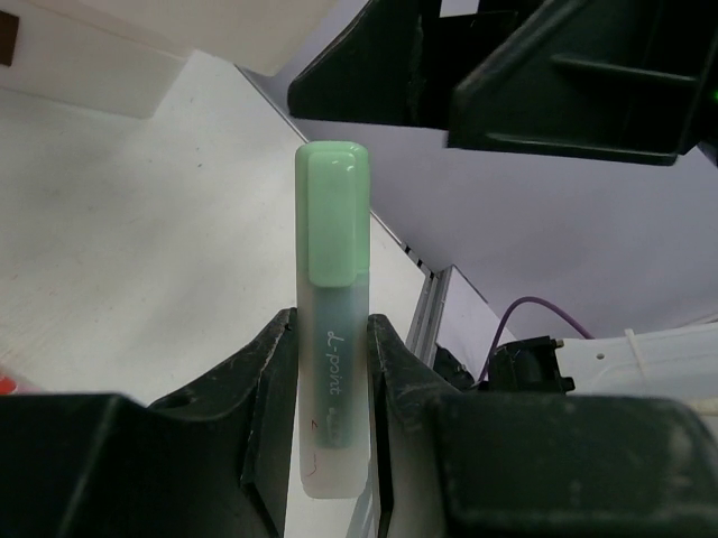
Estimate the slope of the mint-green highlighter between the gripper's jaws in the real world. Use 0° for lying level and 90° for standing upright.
34 degrees
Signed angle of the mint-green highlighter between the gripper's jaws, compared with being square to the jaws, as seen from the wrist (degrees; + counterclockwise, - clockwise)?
-2
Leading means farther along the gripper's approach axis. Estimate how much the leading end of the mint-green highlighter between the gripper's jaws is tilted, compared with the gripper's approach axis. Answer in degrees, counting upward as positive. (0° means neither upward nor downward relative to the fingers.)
47
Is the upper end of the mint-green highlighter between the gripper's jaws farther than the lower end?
no
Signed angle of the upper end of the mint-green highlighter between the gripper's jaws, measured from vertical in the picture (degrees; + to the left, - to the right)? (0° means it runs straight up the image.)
-1
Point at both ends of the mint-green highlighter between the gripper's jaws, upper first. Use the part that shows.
column 335, row 142 and column 328, row 498
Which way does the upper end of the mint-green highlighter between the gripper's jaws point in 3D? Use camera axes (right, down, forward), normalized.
(0.03, -0.99, -0.12)
